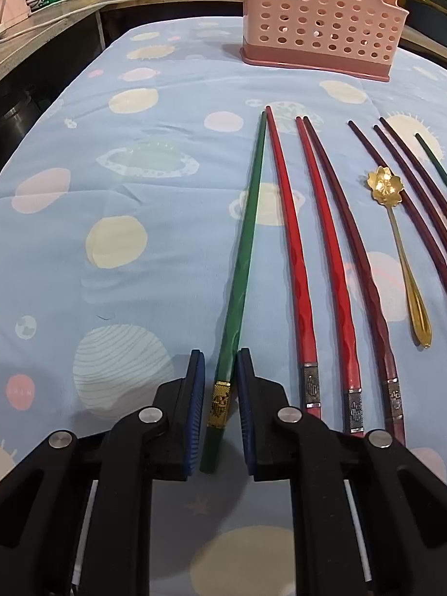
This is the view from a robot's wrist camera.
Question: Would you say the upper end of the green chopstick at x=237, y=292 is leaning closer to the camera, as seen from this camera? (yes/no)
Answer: no

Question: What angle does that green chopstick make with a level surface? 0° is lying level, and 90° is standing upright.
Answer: 0°

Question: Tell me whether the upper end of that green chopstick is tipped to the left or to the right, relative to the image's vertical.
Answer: to the right

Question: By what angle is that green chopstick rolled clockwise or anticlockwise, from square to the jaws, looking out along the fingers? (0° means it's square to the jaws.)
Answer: 13° clockwise

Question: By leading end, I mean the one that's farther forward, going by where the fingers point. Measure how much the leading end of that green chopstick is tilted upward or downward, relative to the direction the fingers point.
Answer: 49° upward

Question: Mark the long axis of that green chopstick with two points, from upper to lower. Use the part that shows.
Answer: x=263, y=111 and x=206, y=473

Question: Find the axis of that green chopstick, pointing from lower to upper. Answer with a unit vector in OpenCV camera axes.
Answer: (0.16, -0.91, 0.38)

